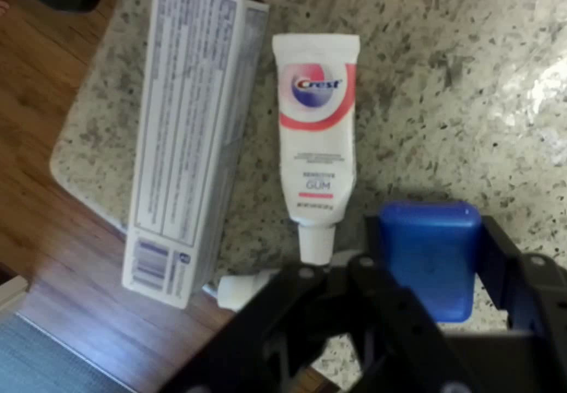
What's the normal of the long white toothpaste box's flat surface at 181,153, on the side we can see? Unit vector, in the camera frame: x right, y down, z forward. [-0.29, 0.35, -0.89]
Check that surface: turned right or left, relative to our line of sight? Left
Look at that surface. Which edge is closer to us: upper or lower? Upper
